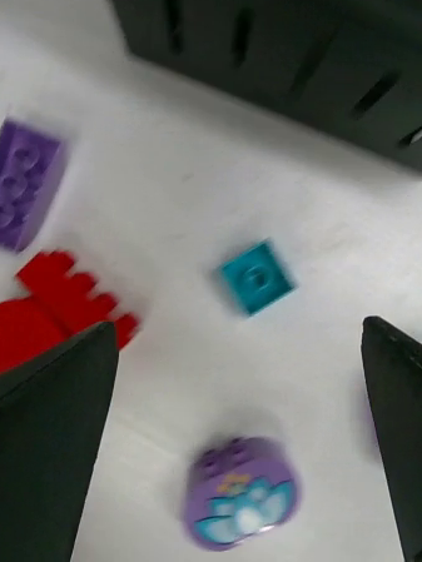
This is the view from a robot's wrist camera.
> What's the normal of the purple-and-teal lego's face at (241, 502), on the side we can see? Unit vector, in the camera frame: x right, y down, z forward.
(-0.01, 0.01, -1.00)
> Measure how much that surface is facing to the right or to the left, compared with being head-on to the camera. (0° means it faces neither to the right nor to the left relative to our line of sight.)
4 degrees right
